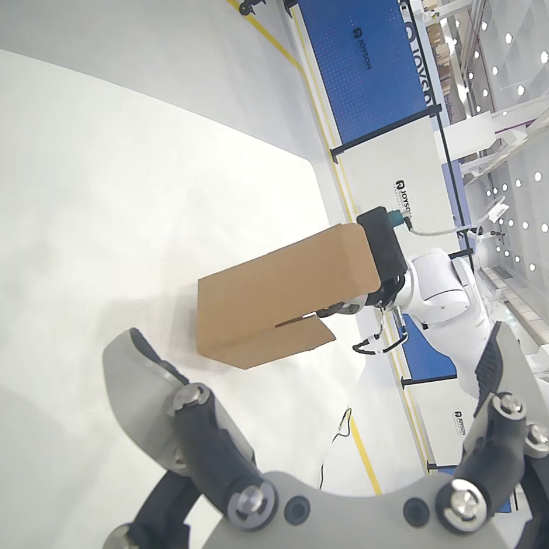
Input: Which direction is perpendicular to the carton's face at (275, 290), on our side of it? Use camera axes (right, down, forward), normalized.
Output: x=-0.53, y=-0.30, z=-0.80
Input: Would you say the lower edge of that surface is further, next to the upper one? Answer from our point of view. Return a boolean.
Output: False
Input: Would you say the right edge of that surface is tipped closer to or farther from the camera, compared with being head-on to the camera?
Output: Closer
